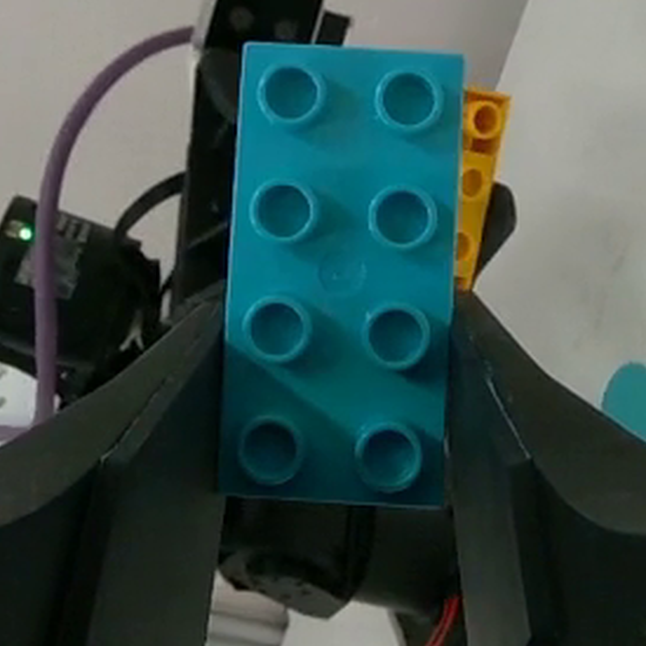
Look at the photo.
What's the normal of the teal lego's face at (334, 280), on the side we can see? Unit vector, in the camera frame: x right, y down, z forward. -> (-0.04, 0.02, -1.00)
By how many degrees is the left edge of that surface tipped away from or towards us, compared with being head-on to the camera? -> away by 2°
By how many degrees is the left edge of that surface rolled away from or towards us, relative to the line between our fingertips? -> towards by 1°
